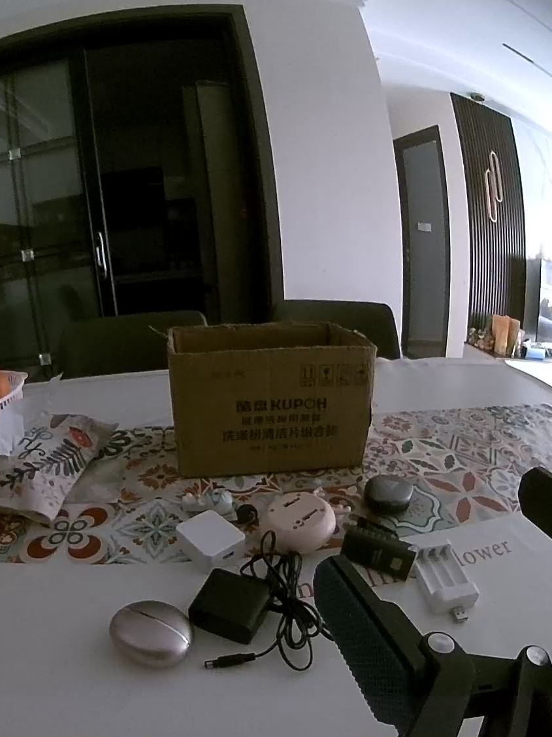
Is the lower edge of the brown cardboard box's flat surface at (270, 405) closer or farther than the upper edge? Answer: Farther
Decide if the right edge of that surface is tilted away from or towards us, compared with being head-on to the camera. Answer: Away
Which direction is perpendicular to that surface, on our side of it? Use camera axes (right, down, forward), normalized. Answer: x=0.20, y=0.31, z=-0.93
